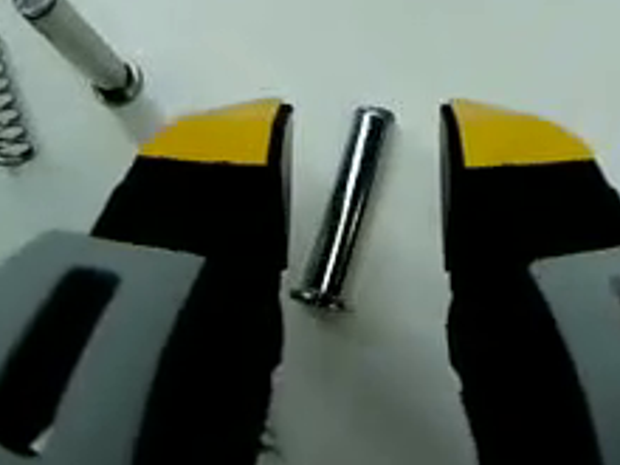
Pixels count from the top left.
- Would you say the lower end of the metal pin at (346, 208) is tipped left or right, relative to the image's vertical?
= Left.
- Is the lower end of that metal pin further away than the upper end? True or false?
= False.
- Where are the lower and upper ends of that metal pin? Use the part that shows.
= (314, 307) and (376, 107)
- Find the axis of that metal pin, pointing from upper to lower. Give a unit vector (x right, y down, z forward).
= (-0.30, 0.94, -0.14)
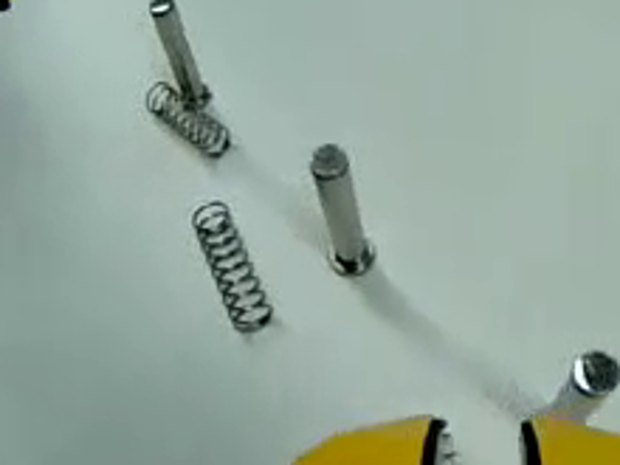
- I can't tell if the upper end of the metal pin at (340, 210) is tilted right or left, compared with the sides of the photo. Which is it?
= Left.
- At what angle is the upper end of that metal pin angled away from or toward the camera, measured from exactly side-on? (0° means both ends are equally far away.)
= 56° toward.
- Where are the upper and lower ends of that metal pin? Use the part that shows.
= (324, 145) and (357, 275)
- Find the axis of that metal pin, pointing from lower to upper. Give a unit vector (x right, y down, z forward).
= (-0.18, -0.52, -0.83)
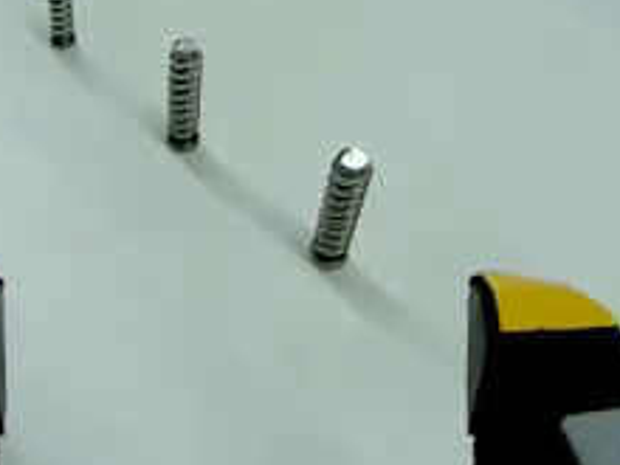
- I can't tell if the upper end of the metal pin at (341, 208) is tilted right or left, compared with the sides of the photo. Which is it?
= Right.
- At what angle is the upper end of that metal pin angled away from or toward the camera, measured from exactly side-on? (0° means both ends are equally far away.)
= 45° toward.
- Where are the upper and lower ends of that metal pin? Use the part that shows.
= (357, 148) and (324, 268)
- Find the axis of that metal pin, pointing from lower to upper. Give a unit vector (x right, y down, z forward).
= (0.15, -0.66, -0.73)
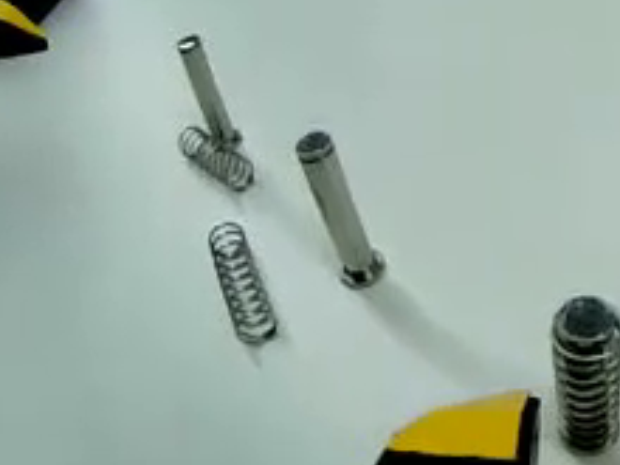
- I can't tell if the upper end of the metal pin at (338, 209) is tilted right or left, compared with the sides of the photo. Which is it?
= Left.
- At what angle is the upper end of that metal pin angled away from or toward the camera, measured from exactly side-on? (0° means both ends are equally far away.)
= 42° toward.
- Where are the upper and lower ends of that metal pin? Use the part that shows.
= (310, 132) and (368, 285)
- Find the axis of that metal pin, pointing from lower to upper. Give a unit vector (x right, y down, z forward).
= (-0.30, -0.67, -0.68)
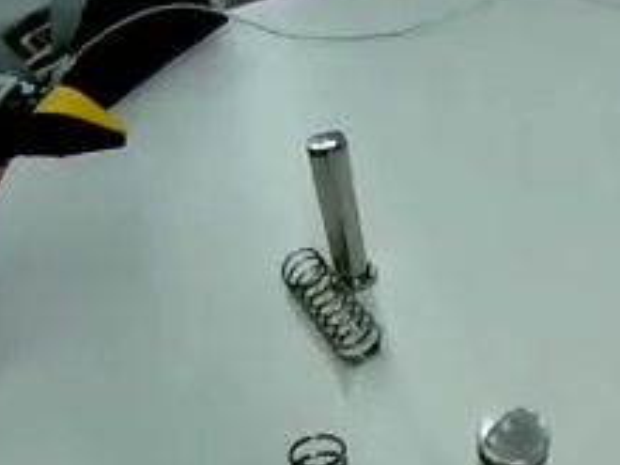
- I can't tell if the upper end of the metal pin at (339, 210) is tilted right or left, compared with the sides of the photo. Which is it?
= Left.
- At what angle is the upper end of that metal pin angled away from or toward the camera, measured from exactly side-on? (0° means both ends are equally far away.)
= 35° toward.
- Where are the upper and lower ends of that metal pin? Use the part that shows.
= (324, 132) and (356, 288)
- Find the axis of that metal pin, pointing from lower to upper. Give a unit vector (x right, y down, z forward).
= (-0.23, -0.78, -0.58)
